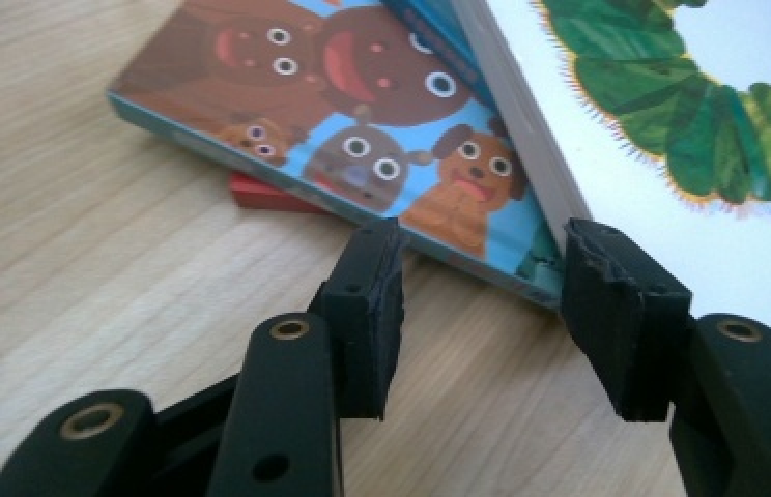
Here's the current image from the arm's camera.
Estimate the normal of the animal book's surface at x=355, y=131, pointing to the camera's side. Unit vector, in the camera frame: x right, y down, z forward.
x=0.16, y=-0.32, z=-0.94

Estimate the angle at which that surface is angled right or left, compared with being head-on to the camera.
Right by 7°.

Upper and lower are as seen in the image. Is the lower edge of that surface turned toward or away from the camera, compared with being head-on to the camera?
Toward.

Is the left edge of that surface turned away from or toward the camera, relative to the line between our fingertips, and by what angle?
Toward by 15°.

